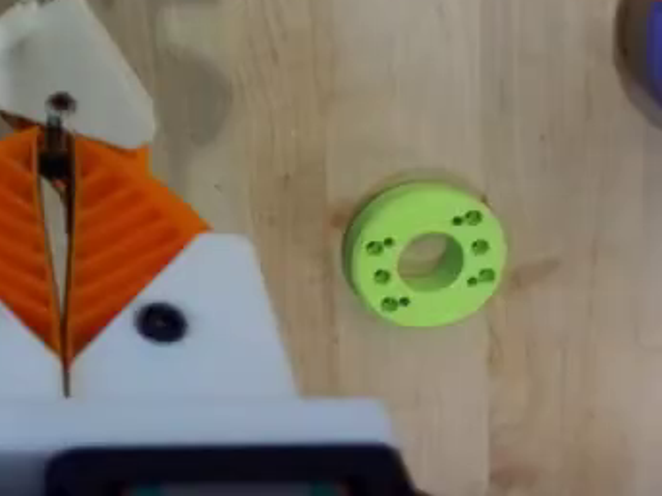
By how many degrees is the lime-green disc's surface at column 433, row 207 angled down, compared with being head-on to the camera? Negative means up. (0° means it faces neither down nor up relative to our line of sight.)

21

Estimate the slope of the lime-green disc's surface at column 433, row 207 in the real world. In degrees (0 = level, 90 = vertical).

1°

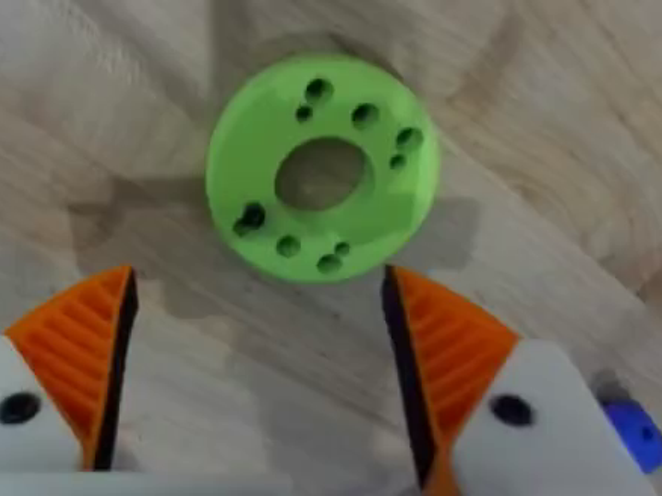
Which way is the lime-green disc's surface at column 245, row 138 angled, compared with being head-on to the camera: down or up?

down

